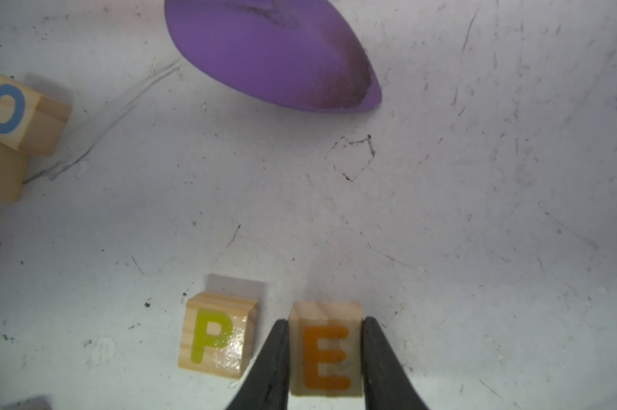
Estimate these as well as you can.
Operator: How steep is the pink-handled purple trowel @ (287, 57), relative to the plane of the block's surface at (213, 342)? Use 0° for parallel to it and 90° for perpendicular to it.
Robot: 17°.
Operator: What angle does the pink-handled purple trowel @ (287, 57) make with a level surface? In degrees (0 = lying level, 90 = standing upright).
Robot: 18°.
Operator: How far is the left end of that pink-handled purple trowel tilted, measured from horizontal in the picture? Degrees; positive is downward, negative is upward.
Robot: -14
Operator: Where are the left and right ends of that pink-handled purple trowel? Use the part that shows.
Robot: (166, 28) and (386, 81)
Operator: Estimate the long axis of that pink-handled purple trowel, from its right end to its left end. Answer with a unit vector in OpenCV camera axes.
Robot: (-0.98, -0.08, -0.18)
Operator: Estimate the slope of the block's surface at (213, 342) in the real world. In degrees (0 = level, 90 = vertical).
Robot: 2°.
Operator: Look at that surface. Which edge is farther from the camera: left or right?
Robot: The left edge.
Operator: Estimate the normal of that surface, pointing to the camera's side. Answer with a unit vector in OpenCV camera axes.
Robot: (-0.10, -0.01, -0.99)
